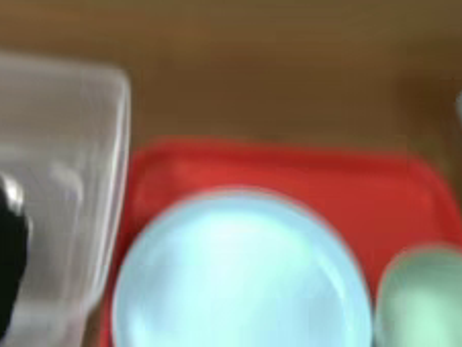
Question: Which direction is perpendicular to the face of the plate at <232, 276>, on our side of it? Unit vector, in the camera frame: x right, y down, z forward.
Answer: (0.19, -0.56, -0.81)

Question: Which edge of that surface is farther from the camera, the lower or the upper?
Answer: the upper edge

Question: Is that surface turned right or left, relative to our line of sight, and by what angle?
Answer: 12 deg right

